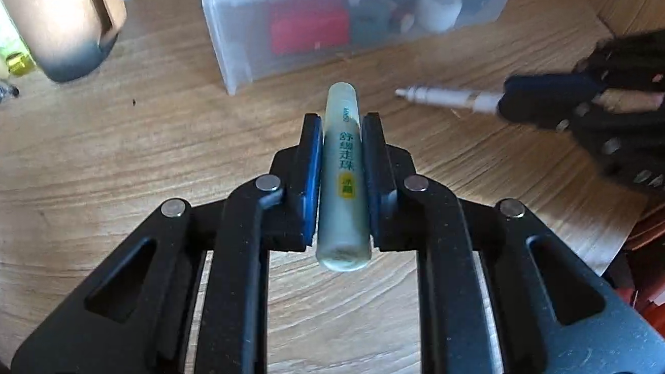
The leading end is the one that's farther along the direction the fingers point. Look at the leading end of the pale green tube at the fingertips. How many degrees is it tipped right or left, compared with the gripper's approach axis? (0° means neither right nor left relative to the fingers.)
0°
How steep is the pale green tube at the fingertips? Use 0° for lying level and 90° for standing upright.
21°
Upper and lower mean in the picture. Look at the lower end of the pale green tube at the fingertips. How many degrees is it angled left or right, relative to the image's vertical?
Right by 1°
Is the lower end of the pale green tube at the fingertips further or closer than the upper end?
Closer
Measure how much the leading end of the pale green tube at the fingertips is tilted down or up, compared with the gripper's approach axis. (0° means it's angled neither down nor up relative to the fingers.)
Up by 9°
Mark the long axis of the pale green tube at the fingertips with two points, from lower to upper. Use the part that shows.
(343, 271) and (341, 82)
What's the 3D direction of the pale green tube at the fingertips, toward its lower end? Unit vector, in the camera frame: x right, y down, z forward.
x=-0.02, y=0.77, z=-0.64
